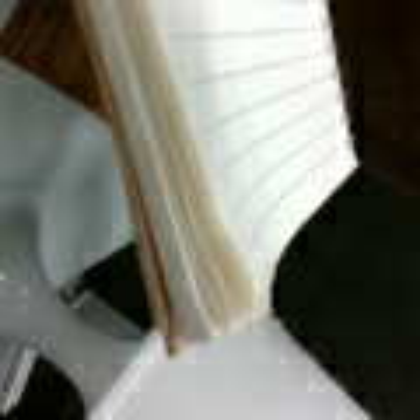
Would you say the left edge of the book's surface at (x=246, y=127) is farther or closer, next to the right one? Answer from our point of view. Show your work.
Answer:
Normal (right, down, forward): (0.88, -0.11, -0.46)
Result: closer
